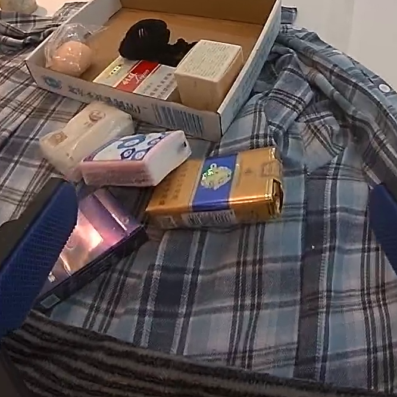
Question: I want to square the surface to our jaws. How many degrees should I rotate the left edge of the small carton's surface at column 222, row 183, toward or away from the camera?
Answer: turn it 18° toward the camera

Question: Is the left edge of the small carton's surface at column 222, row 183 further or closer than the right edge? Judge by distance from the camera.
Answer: further

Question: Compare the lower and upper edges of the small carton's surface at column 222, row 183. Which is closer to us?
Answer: the lower edge

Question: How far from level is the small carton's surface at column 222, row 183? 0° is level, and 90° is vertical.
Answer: 18°

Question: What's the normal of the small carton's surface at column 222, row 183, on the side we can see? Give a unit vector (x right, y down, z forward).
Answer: [-0.33, -0.69, -0.65]

